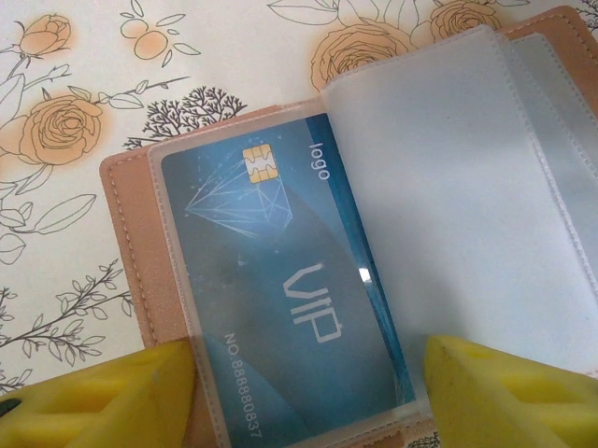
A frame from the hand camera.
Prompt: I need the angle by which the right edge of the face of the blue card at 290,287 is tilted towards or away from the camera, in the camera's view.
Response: Towards by 3 degrees.

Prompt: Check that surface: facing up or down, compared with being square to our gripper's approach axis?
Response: Up.

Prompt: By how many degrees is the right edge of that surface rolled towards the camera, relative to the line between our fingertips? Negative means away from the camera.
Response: 0

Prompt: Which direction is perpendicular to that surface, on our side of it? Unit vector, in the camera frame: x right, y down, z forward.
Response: (-0.02, -0.23, -0.97)

